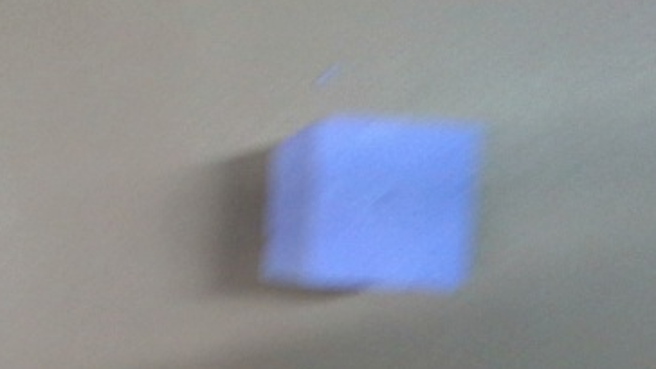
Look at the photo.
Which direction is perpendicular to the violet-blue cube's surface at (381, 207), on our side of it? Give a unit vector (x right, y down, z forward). (0.31, -0.08, -0.95)
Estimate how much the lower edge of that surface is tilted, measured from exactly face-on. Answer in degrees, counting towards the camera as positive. 3
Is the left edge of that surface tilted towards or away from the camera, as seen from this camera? towards the camera
